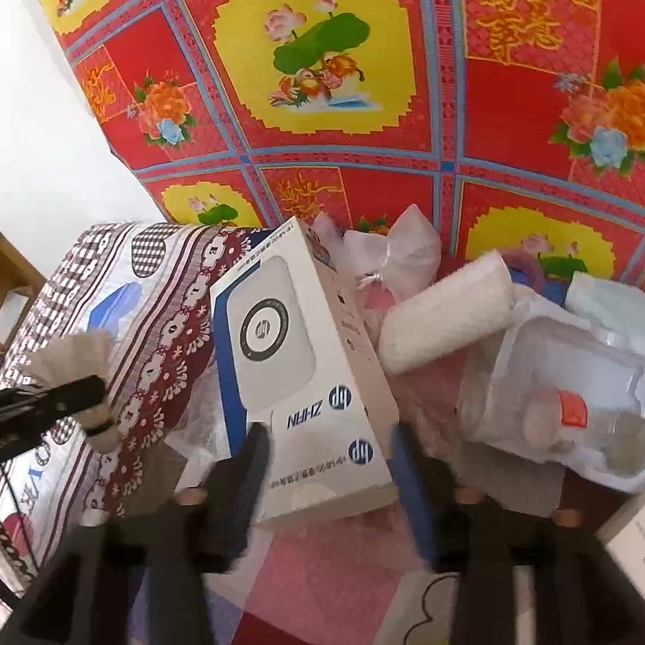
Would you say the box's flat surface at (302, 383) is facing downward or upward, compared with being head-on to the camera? Up.
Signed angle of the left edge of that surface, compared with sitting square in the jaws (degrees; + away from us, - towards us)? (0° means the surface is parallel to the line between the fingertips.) 31
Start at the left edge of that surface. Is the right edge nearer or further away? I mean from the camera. Nearer.
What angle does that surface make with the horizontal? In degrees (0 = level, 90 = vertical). 21°.
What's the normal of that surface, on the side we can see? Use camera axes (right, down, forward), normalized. [-0.54, -0.35, -0.76]
